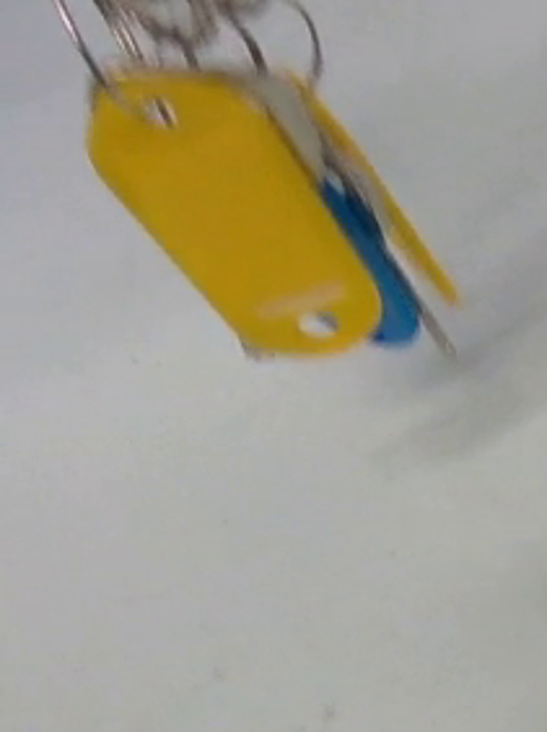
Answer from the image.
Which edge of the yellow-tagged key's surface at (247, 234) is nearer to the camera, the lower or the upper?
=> the upper edge
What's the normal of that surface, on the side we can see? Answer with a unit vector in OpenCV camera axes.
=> x=0.14, y=0.66, z=-0.74
